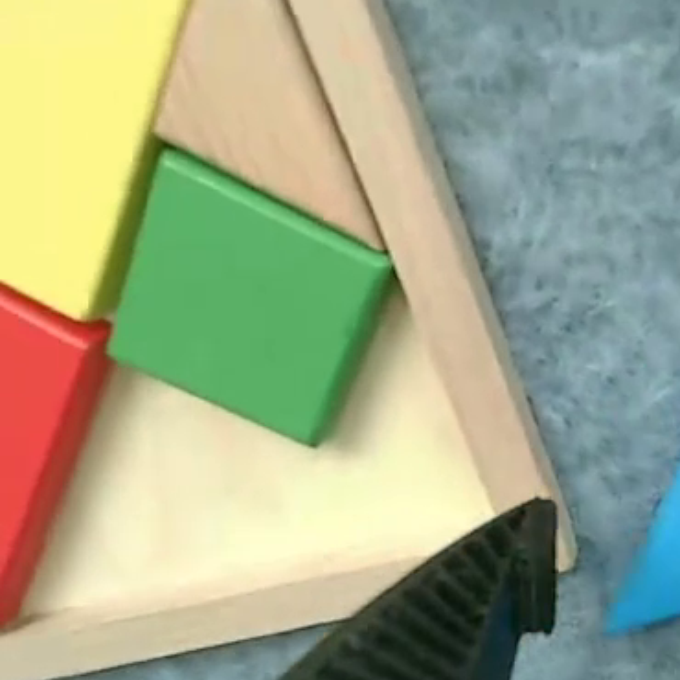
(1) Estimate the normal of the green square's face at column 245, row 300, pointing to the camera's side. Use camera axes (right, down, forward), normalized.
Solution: [-0.37, 0.32, -0.87]
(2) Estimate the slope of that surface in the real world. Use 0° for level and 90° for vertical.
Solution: 1 deg
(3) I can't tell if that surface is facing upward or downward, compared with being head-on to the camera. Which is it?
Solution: Down
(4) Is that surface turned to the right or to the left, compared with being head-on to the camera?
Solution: Left
